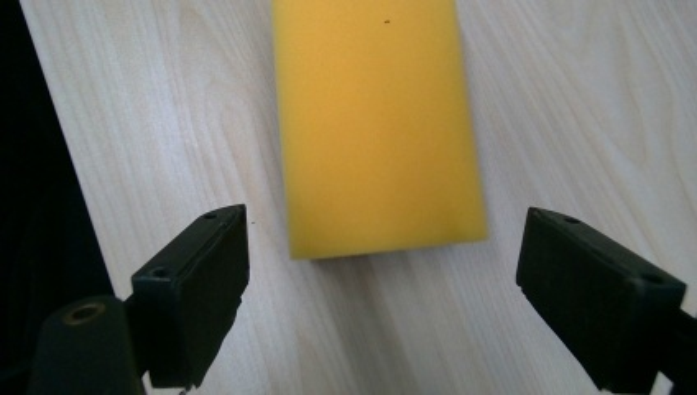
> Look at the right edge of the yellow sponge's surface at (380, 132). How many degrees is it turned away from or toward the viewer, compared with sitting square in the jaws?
Away by 1 degree.
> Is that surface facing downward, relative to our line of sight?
No.
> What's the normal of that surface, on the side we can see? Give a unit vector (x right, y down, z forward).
[0.02, -0.09, -1.00]
